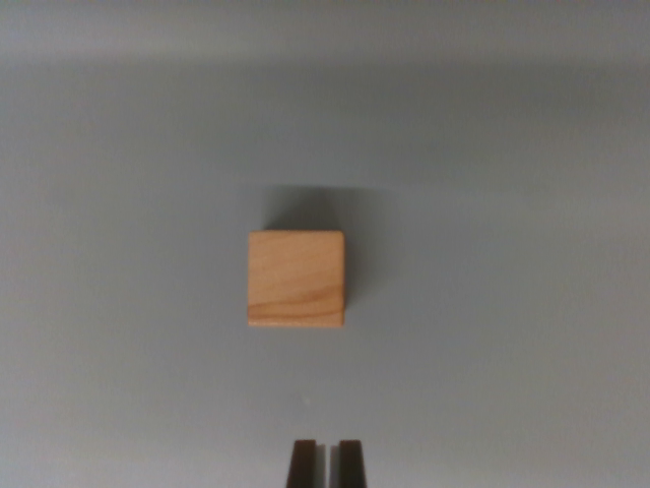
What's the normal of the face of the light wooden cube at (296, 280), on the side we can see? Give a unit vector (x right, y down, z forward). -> [-0.04, 0.04, -1.00]
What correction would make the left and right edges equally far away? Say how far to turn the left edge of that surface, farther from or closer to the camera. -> Turn it closer to the camera by 5 deg
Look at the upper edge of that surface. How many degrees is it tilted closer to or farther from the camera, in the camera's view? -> Closer to the camera by 5 deg
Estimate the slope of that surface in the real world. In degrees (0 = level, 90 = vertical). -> 0 deg
